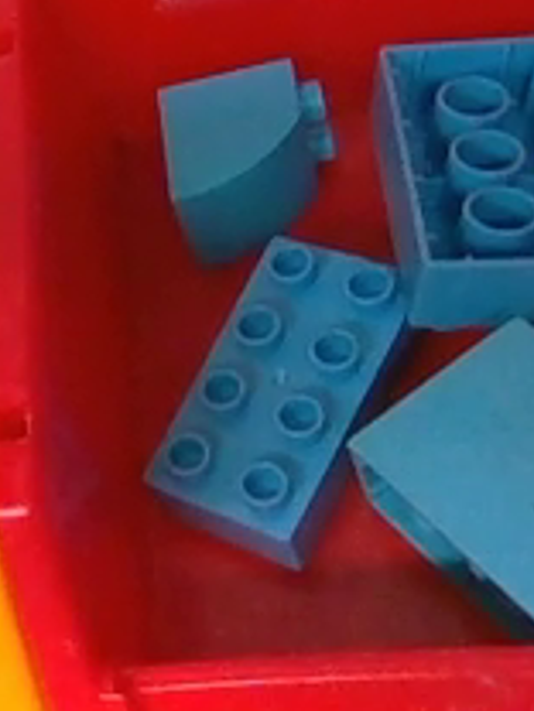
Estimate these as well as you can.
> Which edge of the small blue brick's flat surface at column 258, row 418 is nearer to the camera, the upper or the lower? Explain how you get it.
Normal (right, down, forward): x=-0.15, y=-0.44, z=-0.88
Result: The lower edge
